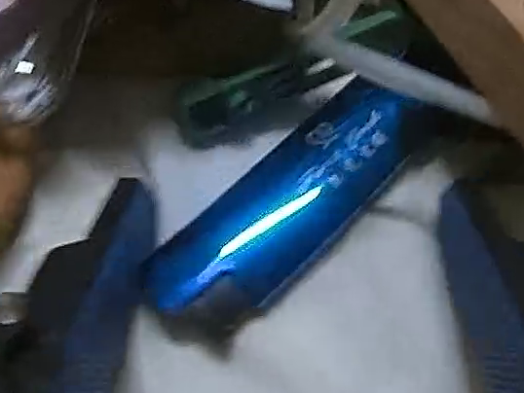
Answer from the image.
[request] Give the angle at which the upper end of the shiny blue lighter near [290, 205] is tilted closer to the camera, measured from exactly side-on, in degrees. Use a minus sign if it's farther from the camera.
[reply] -17
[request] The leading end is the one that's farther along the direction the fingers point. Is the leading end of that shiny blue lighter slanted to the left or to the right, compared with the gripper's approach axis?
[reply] To the right.
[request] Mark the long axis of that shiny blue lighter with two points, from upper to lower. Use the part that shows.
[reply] [404, 81] and [172, 325]
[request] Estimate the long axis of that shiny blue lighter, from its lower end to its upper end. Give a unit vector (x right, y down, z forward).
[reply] x=0.68, y=-0.69, z=0.25
